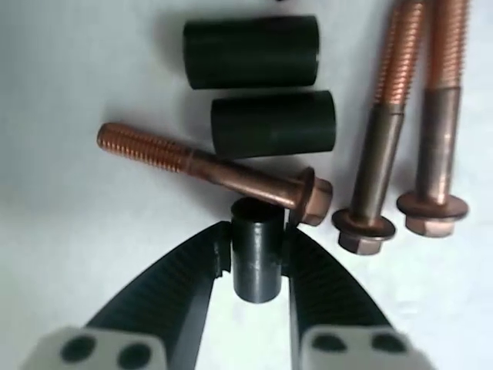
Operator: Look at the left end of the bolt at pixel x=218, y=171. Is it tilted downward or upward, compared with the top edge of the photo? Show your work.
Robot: Ends: left x=98, y=133; right x=329, y=205
Result: up
